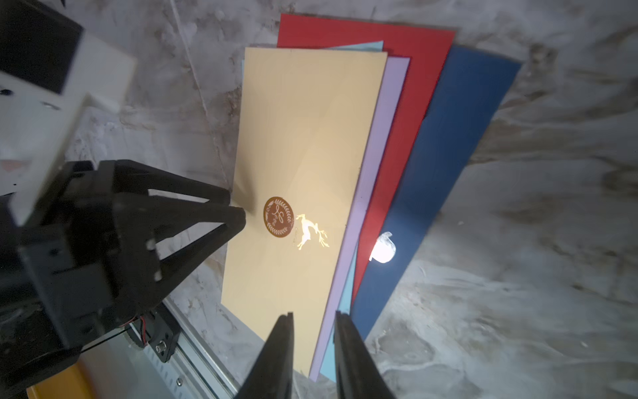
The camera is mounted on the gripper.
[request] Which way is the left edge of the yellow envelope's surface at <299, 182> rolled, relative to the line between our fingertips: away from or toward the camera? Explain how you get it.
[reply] Normal (right, down, forward): (-0.44, 0.17, -0.88)
Line between the fingertips: (1.00, 0.01, 0.02)
Result: Away from the camera.
